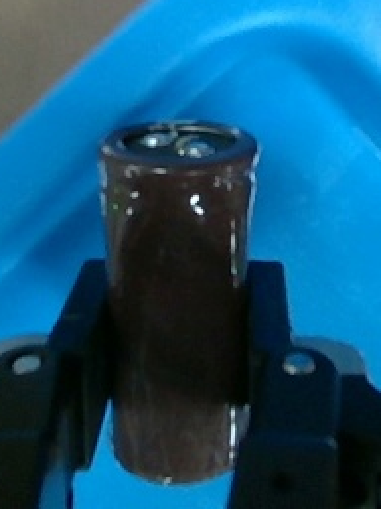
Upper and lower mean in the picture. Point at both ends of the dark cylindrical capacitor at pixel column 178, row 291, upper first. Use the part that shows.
column 172, row 121 and column 185, row 484
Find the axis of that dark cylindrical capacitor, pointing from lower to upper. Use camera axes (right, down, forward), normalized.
(-0.04, -0.91, -0.41)
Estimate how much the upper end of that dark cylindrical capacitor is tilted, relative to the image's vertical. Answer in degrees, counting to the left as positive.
2
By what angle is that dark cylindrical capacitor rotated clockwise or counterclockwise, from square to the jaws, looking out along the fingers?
0 degrees.
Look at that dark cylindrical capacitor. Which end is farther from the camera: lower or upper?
The lower end.
